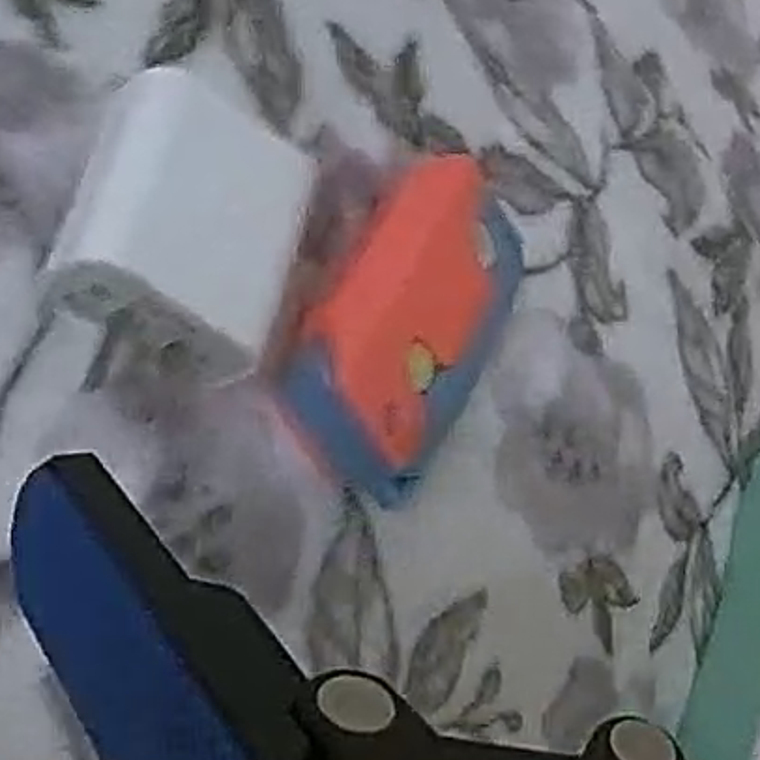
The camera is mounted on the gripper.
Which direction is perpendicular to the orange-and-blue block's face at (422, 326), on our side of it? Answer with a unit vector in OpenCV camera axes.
x=0.70, y=-0.16, z=-0.70
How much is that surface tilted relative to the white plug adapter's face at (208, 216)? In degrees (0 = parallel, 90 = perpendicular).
5°
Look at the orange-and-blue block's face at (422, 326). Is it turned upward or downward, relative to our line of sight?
up
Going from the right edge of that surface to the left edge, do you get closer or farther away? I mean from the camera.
closer
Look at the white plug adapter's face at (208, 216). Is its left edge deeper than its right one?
no
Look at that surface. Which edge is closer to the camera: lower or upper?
lower
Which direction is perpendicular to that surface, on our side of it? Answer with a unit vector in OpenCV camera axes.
x=0.64, y=-0.18, z=-0.75
